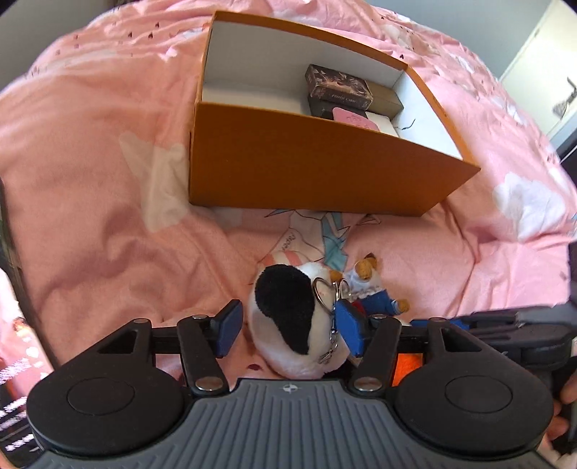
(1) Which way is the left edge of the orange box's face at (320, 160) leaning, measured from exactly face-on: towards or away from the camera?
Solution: Towards the camera.
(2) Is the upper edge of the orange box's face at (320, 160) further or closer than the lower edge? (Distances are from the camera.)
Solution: Closer.
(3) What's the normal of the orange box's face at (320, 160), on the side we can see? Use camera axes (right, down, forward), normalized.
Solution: [0.14, 0.90, -0.41]
